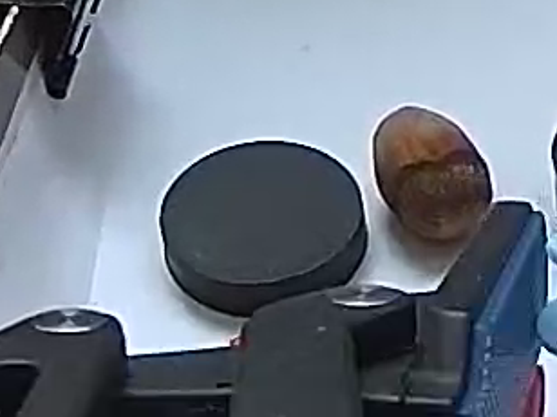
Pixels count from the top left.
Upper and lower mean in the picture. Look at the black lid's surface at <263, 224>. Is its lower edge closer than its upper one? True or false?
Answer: true
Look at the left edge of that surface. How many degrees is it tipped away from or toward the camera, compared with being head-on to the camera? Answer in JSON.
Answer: {"direction": "away", "degrees": 10}
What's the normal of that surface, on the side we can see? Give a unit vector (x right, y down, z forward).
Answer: [-0.12, -0.71, -0.69]
